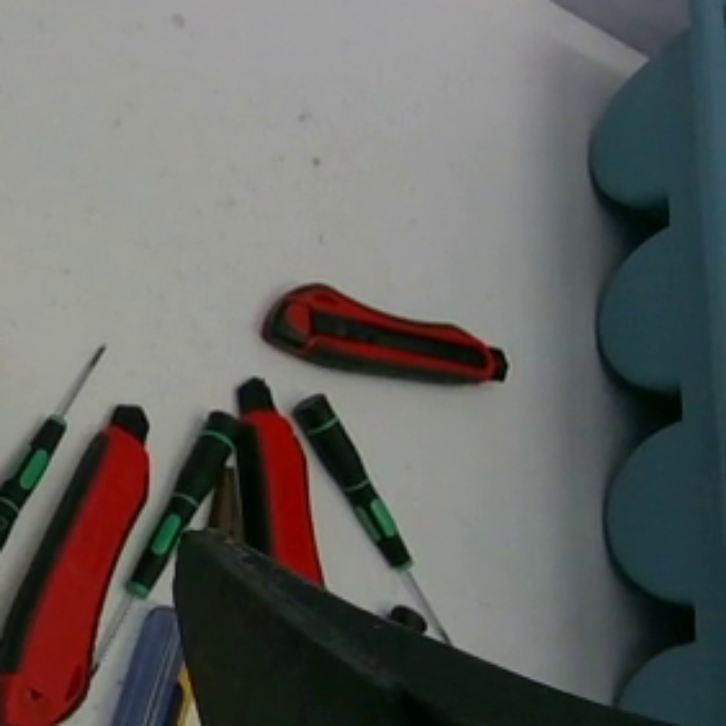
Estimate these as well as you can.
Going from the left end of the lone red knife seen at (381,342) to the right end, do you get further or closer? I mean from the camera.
Further.
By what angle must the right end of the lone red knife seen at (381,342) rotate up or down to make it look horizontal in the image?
Turn it 13 degrees up.
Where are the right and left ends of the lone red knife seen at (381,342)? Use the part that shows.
(507,372) and (265,315)
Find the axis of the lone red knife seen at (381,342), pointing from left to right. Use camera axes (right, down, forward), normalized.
[0.71, 0.18, 0.68]
